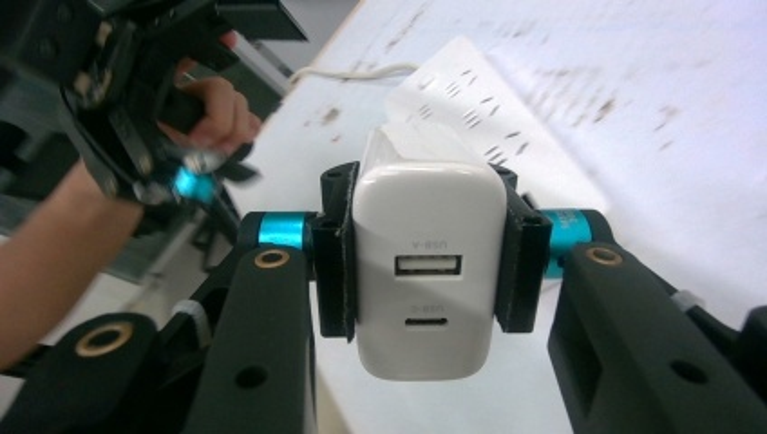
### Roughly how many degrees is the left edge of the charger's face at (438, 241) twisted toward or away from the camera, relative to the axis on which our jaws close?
away from the camera by 1 deg

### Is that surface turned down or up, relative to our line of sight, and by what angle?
down by 25 deg

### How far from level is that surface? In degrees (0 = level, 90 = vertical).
66 deg

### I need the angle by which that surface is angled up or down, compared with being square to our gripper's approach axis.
down by 3 deg

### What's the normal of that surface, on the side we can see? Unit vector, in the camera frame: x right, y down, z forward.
x=-0.02, y=0.36, z=-0.93

